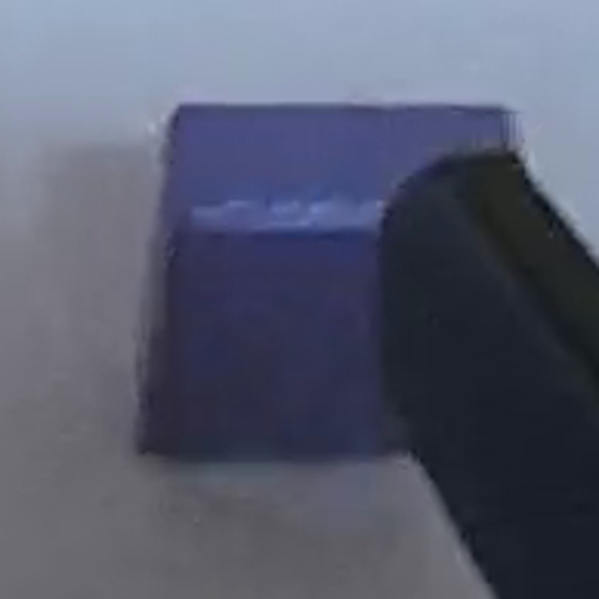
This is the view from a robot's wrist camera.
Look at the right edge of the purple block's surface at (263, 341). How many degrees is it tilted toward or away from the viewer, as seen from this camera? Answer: Away from the viewer by 8°
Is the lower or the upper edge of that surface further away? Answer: The lower edge
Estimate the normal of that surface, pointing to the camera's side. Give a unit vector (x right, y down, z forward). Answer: (0.11, 0.70, -0.71)
